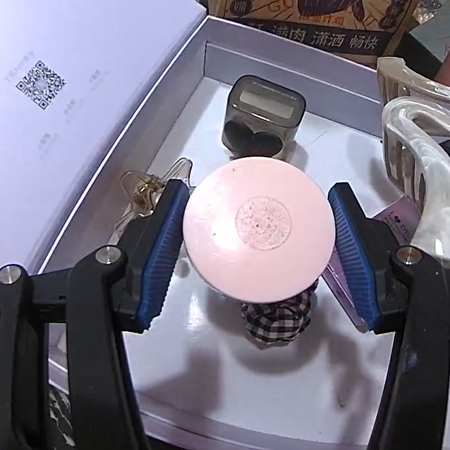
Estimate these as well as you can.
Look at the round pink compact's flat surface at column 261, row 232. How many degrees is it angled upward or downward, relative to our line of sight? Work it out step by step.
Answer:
Normal (right, down, forward): (0.04, -0.24, -0.97)
Result: 13 degrees up.
